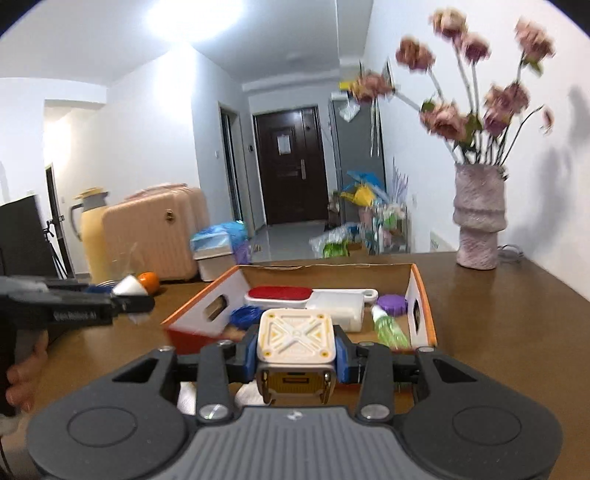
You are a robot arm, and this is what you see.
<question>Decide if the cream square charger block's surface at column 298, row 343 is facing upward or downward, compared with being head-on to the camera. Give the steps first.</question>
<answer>Normal (right, down, forward): (-0.03, -0.87, -0.48)
Result: Up.</answer>
